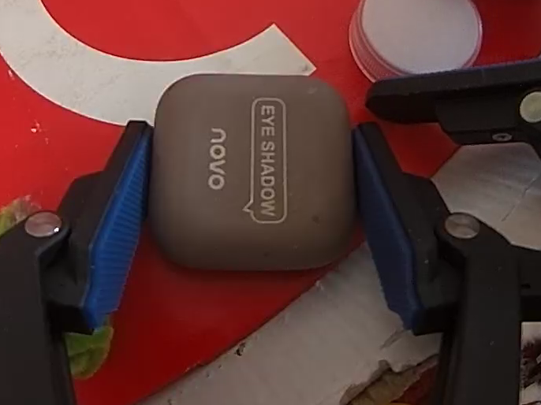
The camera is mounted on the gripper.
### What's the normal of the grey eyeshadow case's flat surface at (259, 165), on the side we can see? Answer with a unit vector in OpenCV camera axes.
[0.08, -0.21, -0.97]

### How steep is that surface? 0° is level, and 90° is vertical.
8°

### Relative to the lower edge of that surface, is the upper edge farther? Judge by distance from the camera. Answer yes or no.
yes

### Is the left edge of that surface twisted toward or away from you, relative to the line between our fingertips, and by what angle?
2° toward

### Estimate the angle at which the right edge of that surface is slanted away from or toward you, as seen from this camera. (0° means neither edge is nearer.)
3° away

